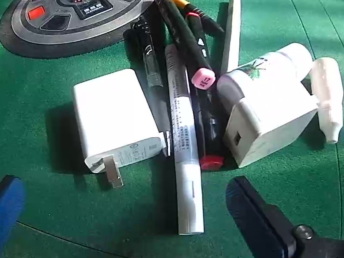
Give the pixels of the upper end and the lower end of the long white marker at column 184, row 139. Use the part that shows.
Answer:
column 171, row 43 and column 191, row 234
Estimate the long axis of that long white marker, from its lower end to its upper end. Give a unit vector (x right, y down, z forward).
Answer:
[-0.08, -0.90, 0.43]
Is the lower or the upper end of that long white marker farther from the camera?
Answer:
Upper
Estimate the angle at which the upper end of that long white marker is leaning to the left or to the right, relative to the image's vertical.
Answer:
Left by 6 degrees
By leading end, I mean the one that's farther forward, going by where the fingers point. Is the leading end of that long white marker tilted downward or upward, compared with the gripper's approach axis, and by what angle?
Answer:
Up by 43 degrees
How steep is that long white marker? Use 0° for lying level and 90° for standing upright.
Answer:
3 degrees
